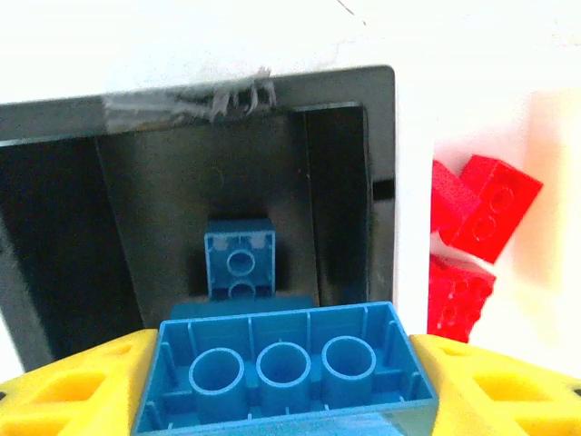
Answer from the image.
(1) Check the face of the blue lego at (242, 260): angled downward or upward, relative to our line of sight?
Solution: Downward
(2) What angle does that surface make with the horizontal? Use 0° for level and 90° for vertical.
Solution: 2 degrees
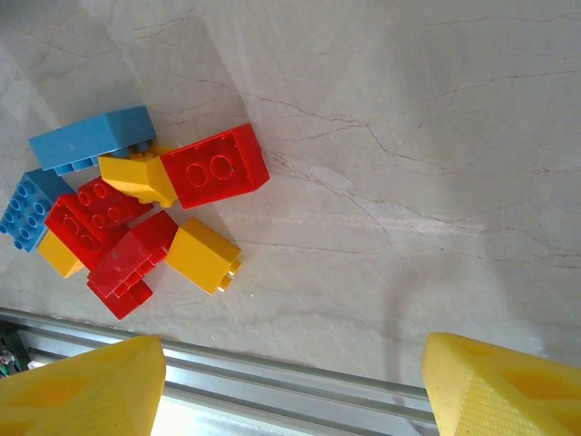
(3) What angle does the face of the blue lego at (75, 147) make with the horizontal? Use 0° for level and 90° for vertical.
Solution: 1 degree
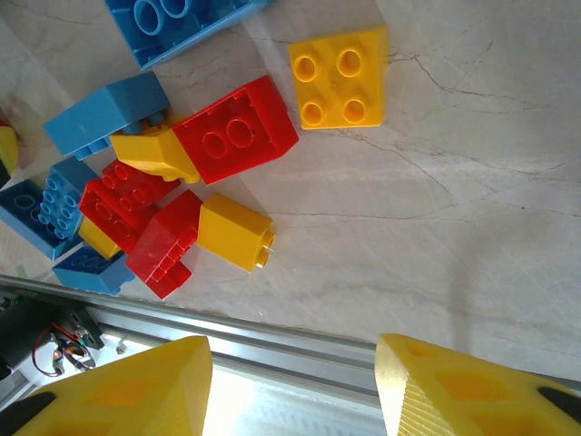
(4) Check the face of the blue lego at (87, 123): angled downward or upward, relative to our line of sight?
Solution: Downward
